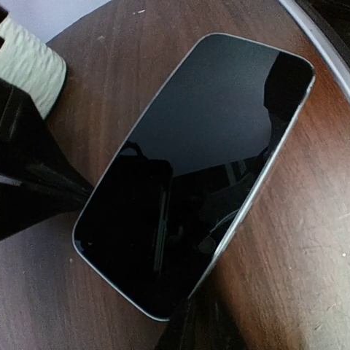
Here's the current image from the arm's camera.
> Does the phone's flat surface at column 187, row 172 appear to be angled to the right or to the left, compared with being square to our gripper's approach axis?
Left.
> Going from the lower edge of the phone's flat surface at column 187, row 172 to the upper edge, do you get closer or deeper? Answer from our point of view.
Deeper.
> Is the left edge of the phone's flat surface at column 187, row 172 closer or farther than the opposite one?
Farther.
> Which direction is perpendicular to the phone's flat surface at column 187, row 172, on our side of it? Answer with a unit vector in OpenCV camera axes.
[-0.39, -0.31, -0.87]
